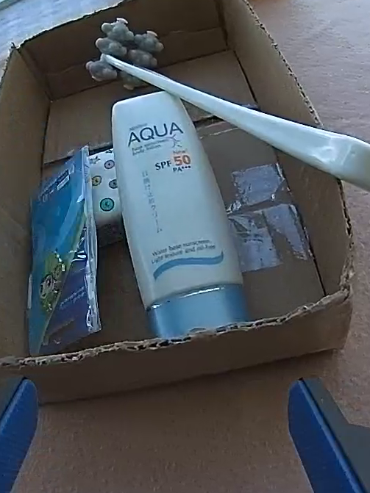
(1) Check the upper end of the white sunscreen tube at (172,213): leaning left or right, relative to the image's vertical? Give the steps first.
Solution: Ends: upper (139,95); lower (205,331)
Result: Left.
